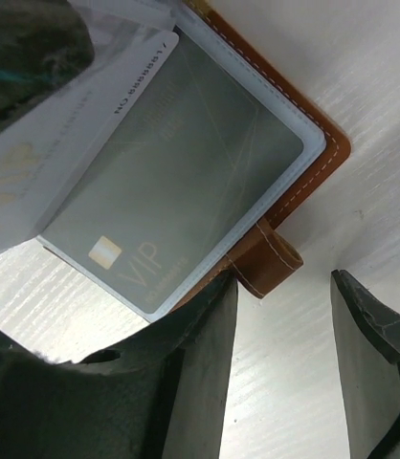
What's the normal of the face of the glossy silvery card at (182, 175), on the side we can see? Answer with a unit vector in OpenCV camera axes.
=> x=-0.20, y=0.37, z=-0.91
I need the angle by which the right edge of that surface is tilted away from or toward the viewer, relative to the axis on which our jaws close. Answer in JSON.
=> {"direction": "none", "degrees": 0}
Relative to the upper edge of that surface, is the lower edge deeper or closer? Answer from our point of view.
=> deeper
